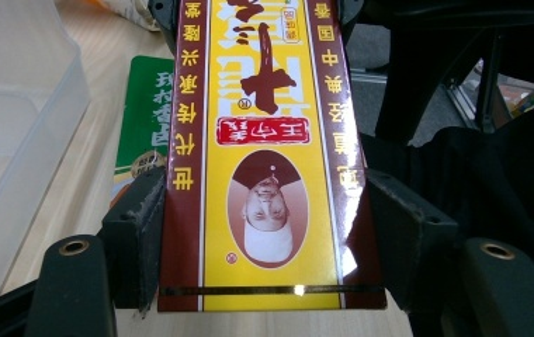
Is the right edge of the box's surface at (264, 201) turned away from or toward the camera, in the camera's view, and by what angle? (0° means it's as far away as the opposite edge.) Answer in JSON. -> {"direction": "away", "degrees": 6}
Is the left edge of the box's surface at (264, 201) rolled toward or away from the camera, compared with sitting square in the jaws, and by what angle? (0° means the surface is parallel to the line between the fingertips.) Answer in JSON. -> {"direction": "none", "degrees": 0}
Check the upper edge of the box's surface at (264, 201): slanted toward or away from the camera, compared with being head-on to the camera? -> away
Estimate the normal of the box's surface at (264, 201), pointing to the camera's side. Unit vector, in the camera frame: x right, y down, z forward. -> (0.10, -0.34, -0.93)
